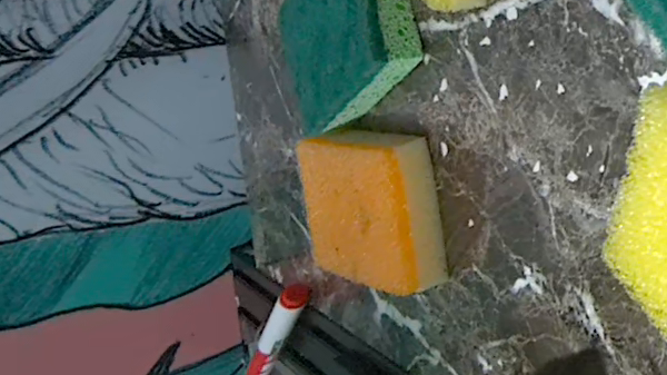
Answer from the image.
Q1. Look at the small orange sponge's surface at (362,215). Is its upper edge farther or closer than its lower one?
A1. closer

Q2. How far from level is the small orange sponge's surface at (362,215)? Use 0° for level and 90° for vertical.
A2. 2 deg

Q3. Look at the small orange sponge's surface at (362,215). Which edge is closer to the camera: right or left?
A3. right

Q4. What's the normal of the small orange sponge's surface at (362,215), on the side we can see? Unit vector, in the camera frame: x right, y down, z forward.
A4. x=-0.92, y=0.23, z=-0.30

